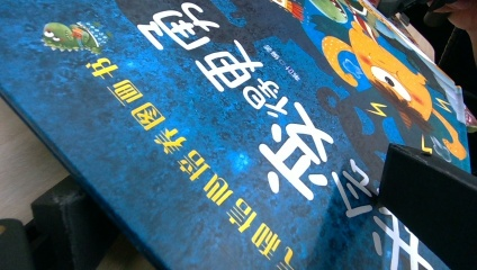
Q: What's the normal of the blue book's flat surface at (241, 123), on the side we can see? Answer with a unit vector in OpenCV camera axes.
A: x=0.43, y=-0.48, z=-0.76
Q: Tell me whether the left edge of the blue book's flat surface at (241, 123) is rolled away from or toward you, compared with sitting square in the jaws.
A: toward me
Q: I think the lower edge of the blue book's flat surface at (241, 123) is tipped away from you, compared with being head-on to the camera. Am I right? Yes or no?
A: no
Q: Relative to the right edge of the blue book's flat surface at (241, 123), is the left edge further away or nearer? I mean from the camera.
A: nearer
